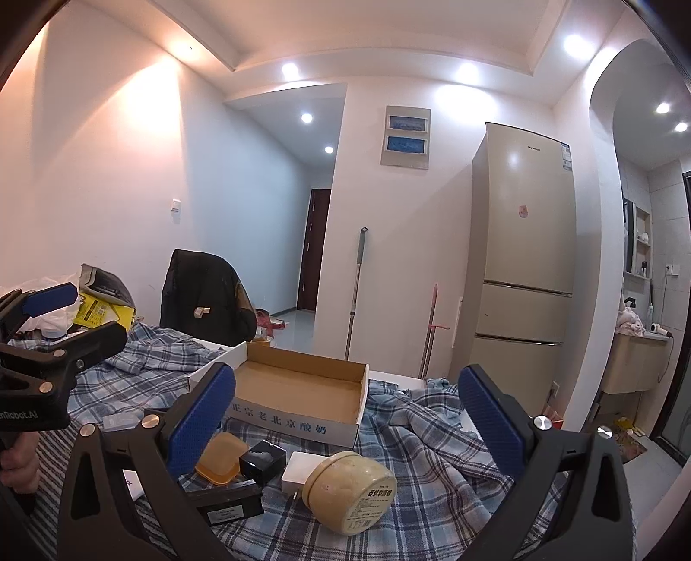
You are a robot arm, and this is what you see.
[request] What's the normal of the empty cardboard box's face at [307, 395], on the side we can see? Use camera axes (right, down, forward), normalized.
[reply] x=0.12, y=-0.98, z=-0.13
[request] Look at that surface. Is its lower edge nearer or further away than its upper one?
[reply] Nearer
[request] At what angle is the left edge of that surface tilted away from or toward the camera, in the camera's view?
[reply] Toward by 8°
